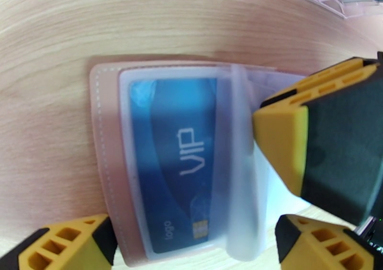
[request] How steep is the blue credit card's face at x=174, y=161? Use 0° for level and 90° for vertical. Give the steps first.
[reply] Normal (right, down, forward): [0.29, 0.13, -0.95]
Up: [0.31, 0.13, -0.94]
Result: 1°.
